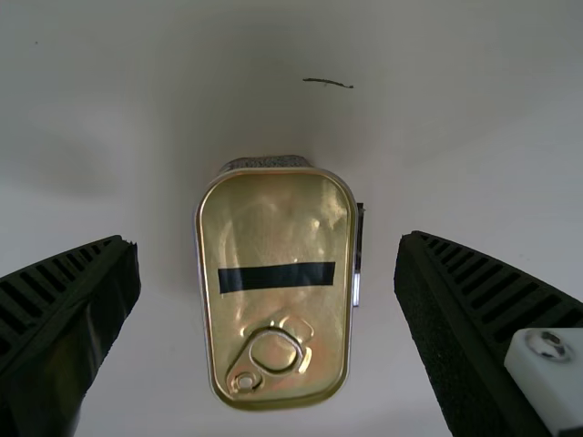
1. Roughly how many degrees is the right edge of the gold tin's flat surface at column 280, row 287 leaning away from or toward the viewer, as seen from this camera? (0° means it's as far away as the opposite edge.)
7° away
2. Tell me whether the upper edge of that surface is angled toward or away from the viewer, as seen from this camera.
toward
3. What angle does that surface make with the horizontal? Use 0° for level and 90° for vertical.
1°
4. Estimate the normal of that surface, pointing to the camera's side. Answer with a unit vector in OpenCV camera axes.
[0.14, 0.28, -0.95]
